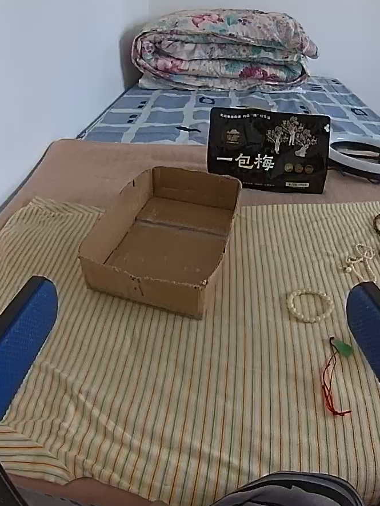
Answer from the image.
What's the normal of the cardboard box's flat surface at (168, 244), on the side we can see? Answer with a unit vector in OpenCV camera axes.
x=0.02, y=-0.75, z=-0.66
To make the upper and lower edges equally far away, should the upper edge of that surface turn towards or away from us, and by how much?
turn it 50° towards us
